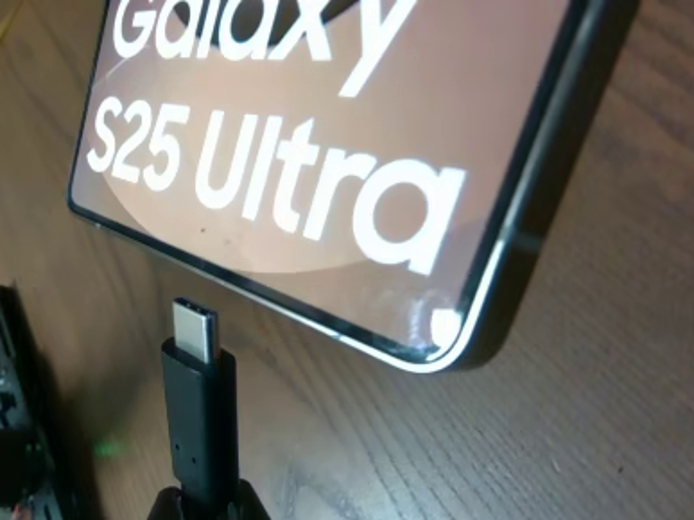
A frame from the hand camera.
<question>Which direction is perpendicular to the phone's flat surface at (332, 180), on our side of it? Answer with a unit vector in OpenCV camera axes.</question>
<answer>(-0.53, -0.14, -0.83)</answer>
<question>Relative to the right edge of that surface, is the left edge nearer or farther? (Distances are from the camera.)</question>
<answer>Farther.</answer>
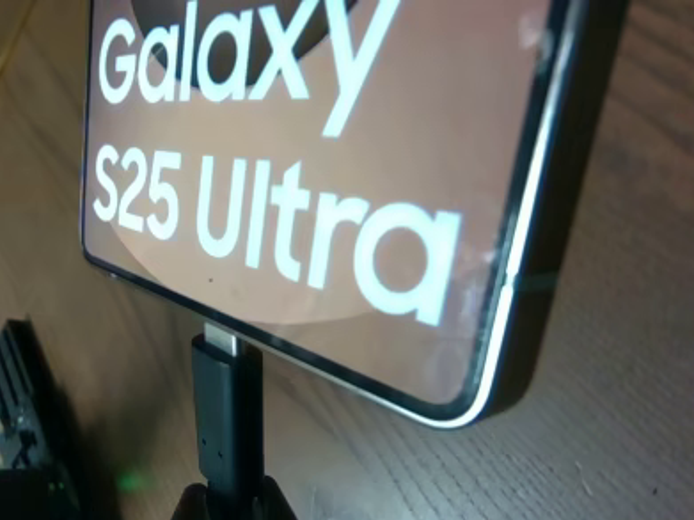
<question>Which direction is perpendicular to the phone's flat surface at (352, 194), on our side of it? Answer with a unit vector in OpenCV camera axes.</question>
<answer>(-0.59, 0.02, -0.81)</answer>
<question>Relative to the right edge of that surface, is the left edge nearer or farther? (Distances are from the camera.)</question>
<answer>Farther.</answer>
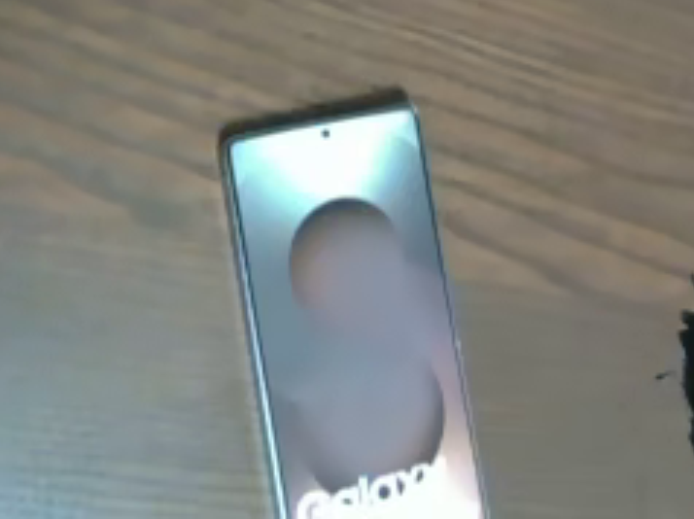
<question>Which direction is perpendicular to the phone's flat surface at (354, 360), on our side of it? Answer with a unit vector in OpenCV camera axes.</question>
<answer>(0.47, 0.11, -0.87)</answer>
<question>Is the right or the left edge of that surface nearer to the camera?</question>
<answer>Left.</answer>
